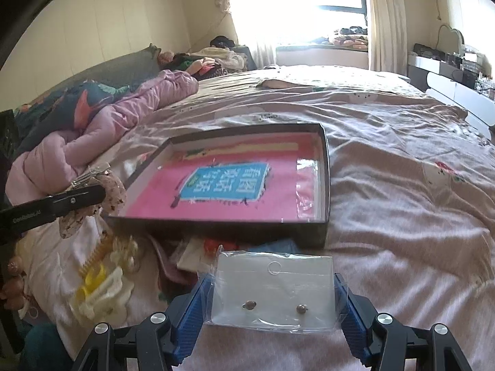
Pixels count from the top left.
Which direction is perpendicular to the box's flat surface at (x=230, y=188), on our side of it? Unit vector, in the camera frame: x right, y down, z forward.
[-0.19, -0.78, -0.59]

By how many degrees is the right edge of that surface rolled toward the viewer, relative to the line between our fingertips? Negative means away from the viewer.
7

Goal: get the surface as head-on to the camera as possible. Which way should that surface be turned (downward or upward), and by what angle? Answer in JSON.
{"turn": "down", "degrees": 53}

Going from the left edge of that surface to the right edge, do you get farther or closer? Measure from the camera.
Closer

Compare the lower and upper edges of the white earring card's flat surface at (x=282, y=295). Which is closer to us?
Lower

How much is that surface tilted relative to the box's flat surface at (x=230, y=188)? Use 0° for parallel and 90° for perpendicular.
13°

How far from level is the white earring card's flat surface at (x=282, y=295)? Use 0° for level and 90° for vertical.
14°

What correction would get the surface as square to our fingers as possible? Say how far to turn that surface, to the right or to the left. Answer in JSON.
{"turn": "right", "degrees": 5}

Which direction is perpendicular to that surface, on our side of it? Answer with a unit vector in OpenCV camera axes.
[-0.15, -0.63, -0.76]

